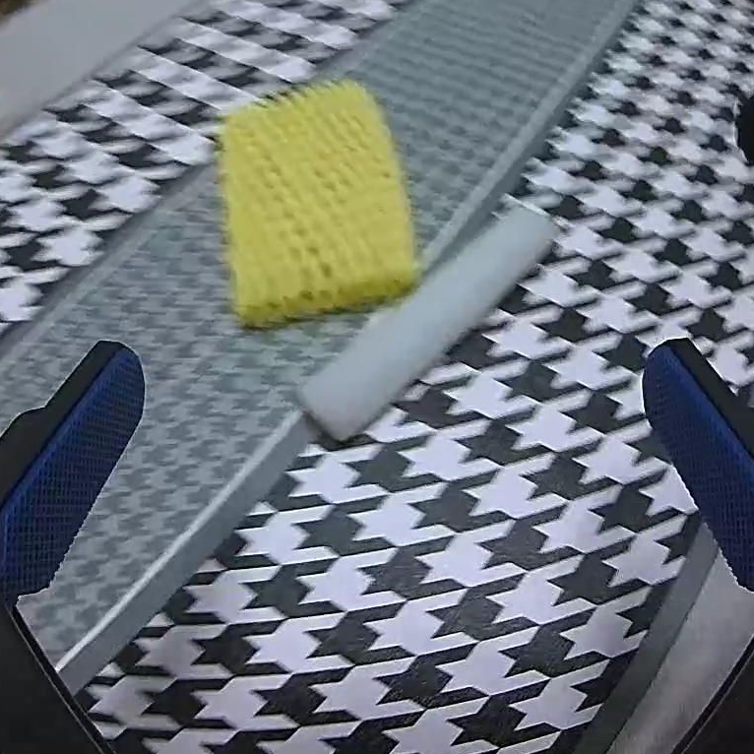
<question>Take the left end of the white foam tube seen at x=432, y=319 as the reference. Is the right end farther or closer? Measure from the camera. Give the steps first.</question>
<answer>Ends: right x=544, y=212; left x=315, y=422
Axis, left to right (right, down, forward): [0.72, -0.65, 0.24]
Result: farther</answer>
